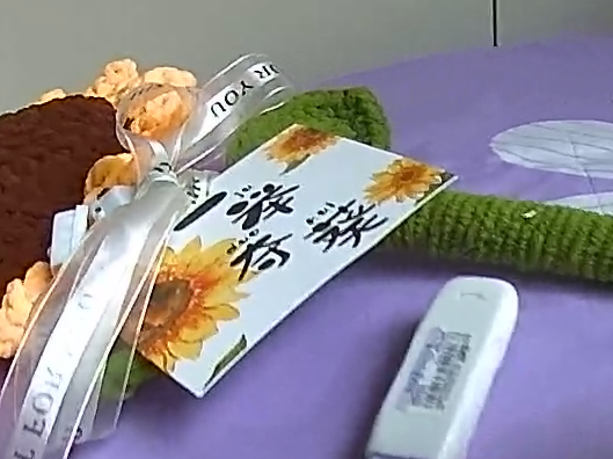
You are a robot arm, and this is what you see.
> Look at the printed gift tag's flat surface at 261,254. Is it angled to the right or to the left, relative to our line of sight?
To the left.
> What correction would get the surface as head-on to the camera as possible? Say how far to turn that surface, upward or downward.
Turn it 51 deg downward.
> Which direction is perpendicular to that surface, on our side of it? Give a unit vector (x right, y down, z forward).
[-0.24, -0.77, -0.59]
